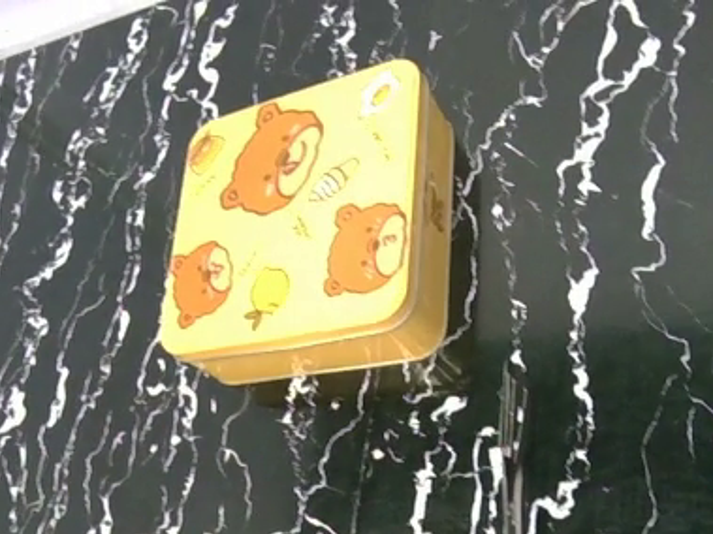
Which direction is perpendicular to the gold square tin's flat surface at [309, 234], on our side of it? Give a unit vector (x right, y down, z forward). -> [-0.47, -0.46, -0.75]
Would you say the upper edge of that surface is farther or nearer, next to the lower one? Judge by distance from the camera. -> farther
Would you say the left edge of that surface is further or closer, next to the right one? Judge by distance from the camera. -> further
